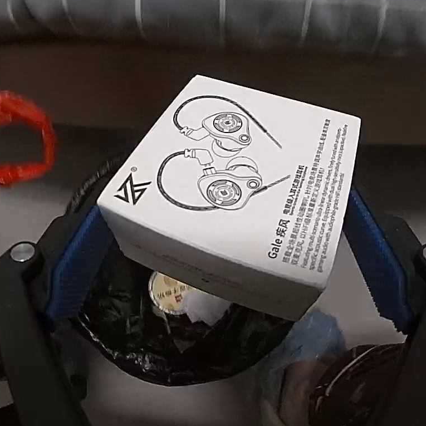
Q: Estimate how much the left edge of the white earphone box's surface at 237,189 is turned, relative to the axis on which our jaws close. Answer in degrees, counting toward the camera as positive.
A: 2
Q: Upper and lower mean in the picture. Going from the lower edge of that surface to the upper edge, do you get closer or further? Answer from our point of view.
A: further
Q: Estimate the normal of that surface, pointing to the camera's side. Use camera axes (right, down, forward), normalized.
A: x=0.00, y=-0.49, z=-0.87
